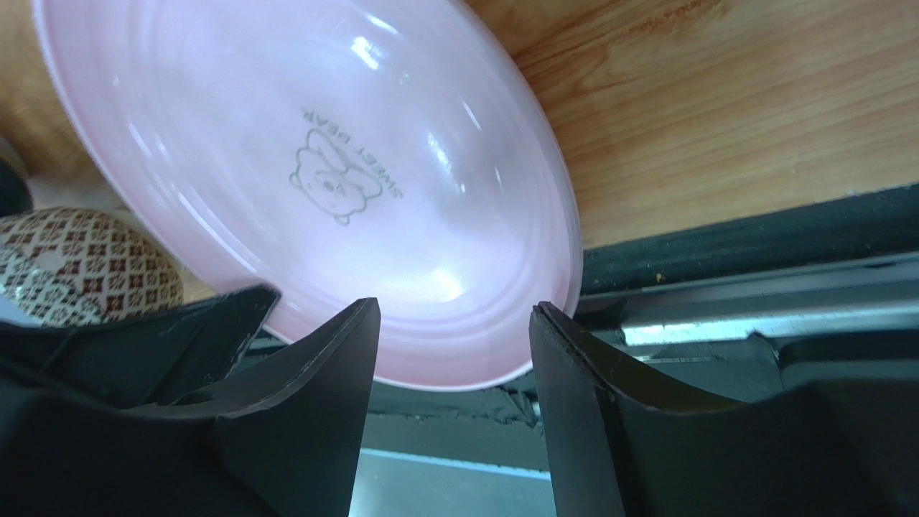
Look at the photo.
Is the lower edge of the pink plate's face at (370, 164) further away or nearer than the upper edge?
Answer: further away
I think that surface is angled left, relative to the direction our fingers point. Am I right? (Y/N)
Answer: Y
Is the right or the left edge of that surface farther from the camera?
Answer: the left edge
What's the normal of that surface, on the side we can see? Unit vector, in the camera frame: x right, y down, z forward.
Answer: [-0.39, 0.63, -0.68]
